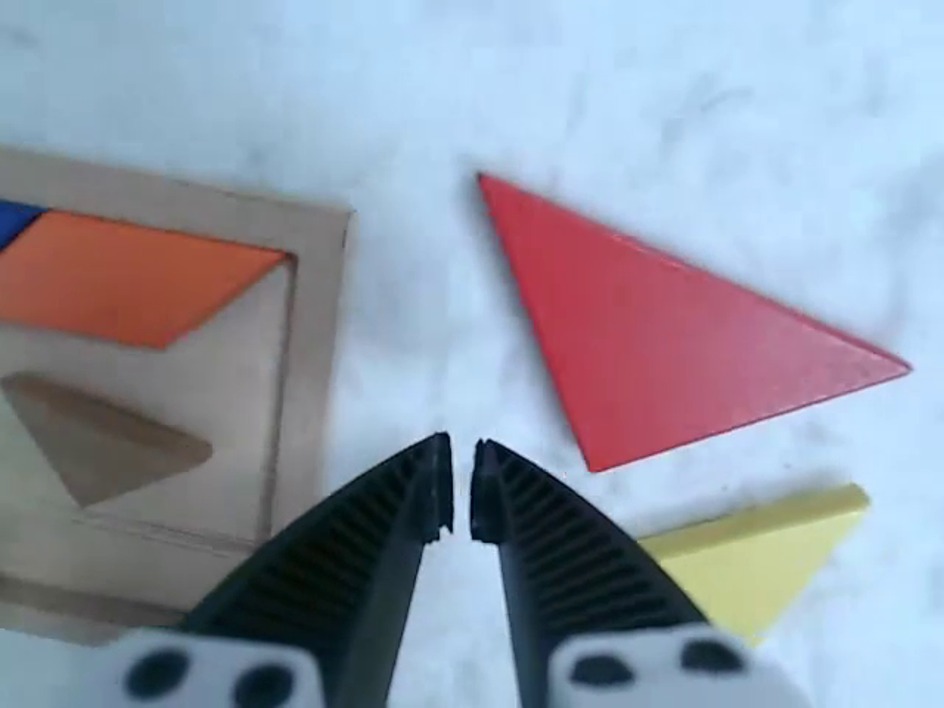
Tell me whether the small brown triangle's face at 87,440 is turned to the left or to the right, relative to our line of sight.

left

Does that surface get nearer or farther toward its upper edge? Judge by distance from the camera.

nearer

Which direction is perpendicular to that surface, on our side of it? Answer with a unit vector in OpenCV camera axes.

(-0.11, 0.36, -0.93)

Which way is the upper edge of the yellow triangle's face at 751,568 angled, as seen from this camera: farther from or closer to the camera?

closer

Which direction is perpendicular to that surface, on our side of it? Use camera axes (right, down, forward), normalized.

(-0.08, 0.34, -0.94)

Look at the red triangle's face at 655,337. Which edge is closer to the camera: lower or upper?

upper

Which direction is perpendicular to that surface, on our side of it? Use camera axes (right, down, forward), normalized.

(-0.07, 0.34, -0.94)

